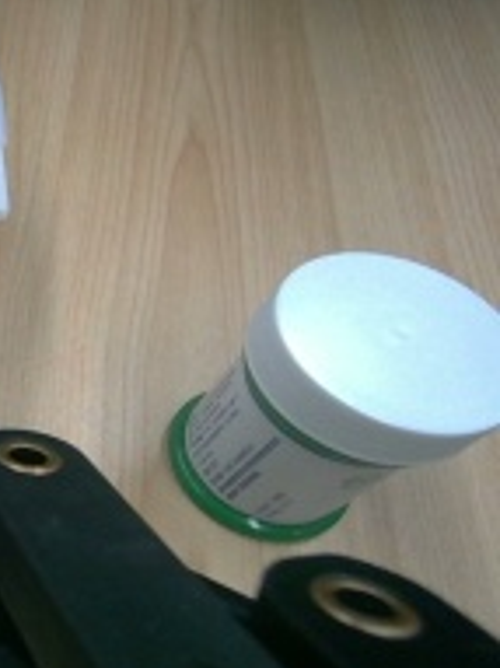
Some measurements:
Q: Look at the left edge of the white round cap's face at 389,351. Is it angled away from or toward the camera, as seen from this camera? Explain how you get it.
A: Normal (right, down, forward): (0.39, -0.57, -0.72)
Result: toward the camera
